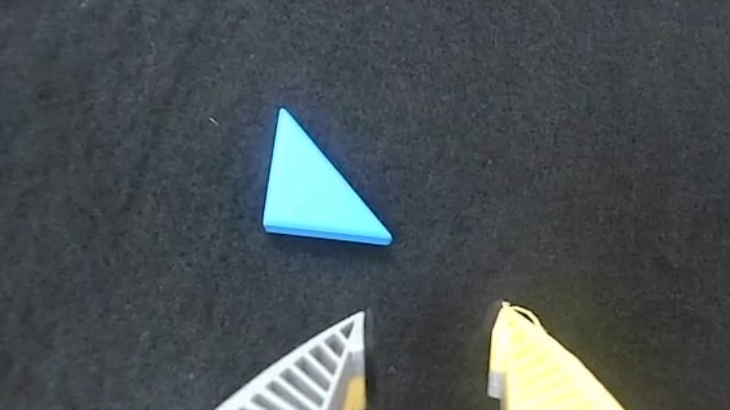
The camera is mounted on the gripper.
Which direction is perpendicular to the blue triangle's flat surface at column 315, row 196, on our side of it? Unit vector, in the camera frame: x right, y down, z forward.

(0.05, -0.27, -0.96)

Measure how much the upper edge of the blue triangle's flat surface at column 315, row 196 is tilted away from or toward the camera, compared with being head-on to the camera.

away from the camera by 17°

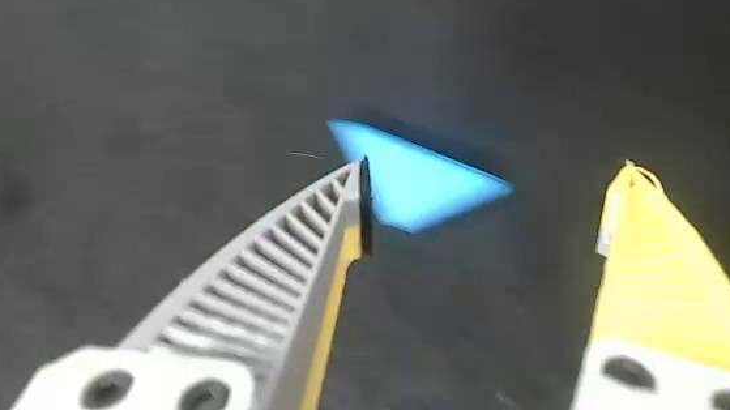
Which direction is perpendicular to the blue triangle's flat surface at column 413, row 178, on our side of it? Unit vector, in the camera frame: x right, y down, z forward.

(-0.25, 0.27, -0.93)

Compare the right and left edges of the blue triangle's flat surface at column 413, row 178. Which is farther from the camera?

the left edge

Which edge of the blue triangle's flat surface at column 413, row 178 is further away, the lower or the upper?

the lower edge

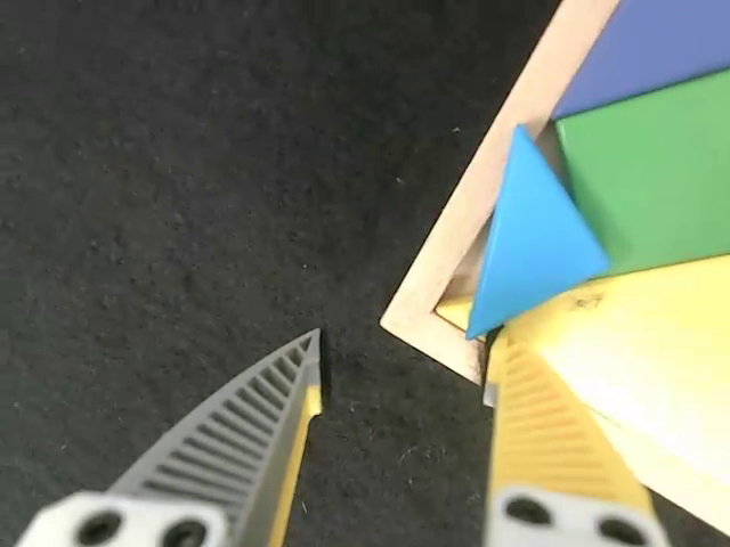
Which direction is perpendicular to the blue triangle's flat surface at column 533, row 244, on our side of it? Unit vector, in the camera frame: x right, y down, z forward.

(-0.14, 0.29, -0.95)

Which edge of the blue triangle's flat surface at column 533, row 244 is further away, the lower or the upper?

the lower edge

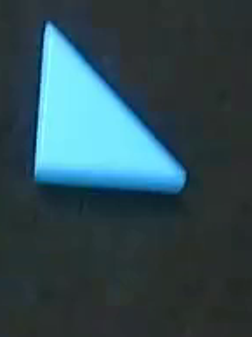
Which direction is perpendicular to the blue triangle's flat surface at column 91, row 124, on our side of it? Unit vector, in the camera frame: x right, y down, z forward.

(0.11, -0.30, -0.95)

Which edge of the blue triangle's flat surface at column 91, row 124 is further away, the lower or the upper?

the upper edge

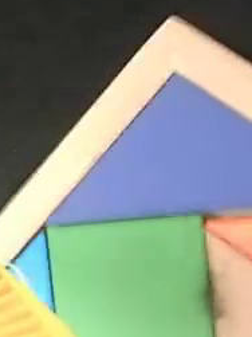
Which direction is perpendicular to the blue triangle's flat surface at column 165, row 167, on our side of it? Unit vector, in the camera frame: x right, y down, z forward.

(0.14, 0.06, -0.99)

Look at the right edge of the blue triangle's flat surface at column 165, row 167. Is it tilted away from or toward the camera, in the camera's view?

away from the camera

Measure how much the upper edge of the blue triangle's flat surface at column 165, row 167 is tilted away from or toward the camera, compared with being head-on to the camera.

toward the camera by 3°

